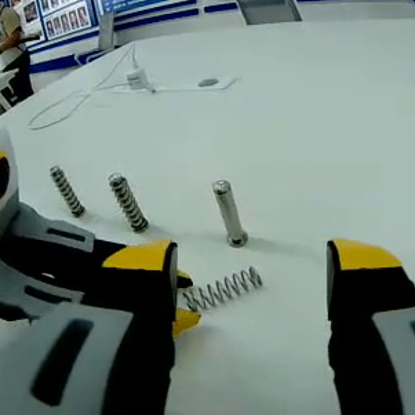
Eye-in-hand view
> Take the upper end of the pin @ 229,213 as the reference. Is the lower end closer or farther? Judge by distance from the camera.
Farther.
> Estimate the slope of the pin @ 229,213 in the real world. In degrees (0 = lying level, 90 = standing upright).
90 degrees.
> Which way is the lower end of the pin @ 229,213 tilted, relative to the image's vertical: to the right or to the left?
To the right.
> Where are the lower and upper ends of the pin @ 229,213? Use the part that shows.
239,247 and 219,179
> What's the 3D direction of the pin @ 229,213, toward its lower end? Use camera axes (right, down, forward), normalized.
[0.24, 0.70, 0.67]
